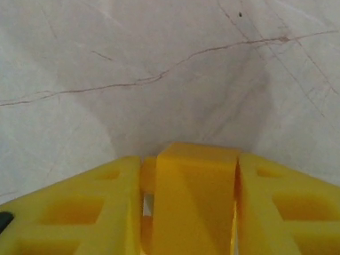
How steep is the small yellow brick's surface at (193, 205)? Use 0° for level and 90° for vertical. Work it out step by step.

Normal (right, down, forward): x=-0.21, y=0.26, z=-0.94
Up: x=-0.17, y=0.20, z=-0.97
Result: 5 deg.

